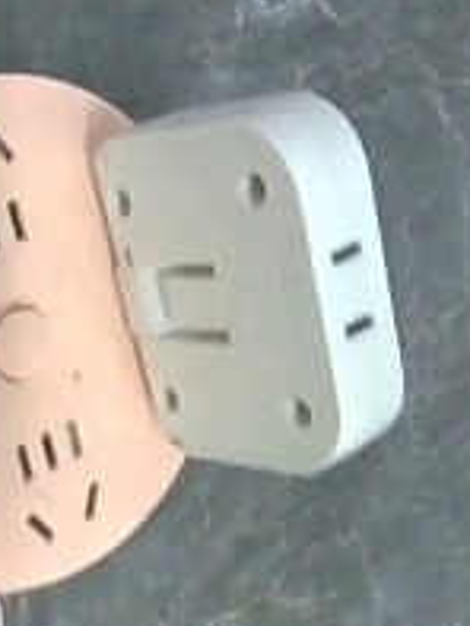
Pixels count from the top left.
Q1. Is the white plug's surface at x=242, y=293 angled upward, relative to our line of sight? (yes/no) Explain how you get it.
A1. Normal (right, down, forward): [-0.72, 0.33, -0.61]
Result: no

